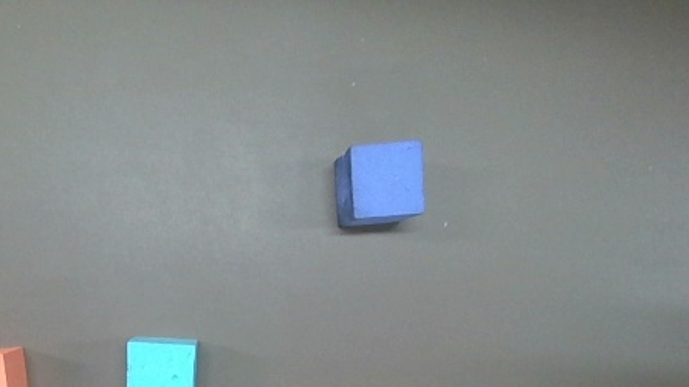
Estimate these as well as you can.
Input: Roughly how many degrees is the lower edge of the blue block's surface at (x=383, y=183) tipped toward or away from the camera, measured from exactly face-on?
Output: 8 degrees toward.
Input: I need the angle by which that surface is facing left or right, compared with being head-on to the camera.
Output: 14 degrees right.
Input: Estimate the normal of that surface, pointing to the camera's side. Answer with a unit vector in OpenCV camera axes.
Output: (0.19, -0.12, -0.98)
